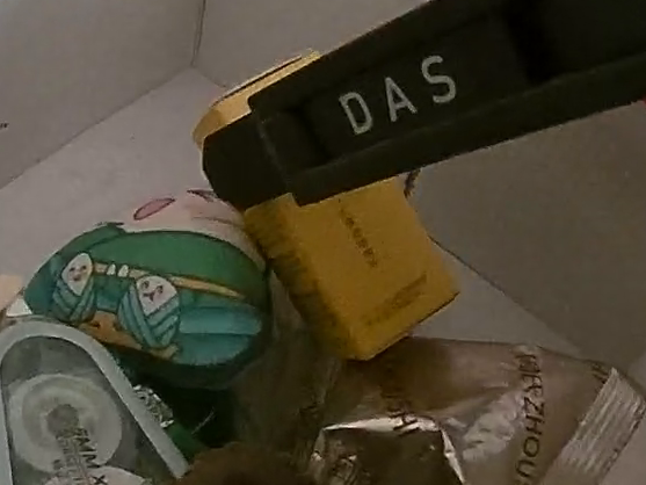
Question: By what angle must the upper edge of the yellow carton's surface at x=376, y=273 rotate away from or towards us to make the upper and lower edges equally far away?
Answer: Turn it 3 degrees away from us.

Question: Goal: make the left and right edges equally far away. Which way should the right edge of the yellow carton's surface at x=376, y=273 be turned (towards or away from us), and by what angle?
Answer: Turn it 26 degrees towards us.

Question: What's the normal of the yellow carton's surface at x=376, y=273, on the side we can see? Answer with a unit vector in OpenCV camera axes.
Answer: x=0.38, y=0.01, z=-0.92

